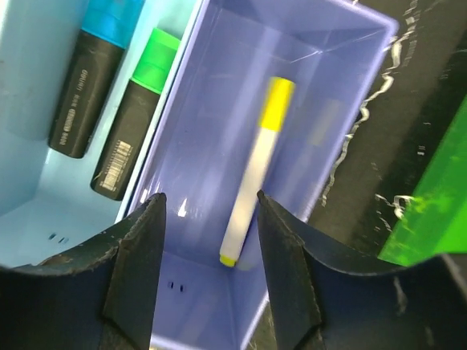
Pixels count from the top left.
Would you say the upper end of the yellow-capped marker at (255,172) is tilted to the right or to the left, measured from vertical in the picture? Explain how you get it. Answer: Ends: upper (285,79); lower (225,265)
Result: Right.
